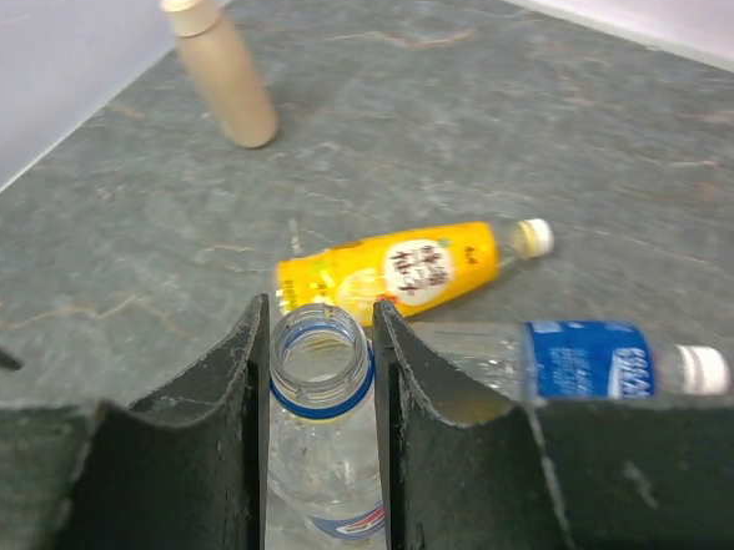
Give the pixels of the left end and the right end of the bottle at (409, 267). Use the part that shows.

(276, 294) and (553, 238)

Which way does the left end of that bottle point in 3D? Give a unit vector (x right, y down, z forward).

(-0.97, 0.20, -0.13)

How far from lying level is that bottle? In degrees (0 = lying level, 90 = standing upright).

10°

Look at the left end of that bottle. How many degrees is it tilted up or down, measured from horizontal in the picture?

Down by 11°

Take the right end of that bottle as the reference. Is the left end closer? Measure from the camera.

Yes

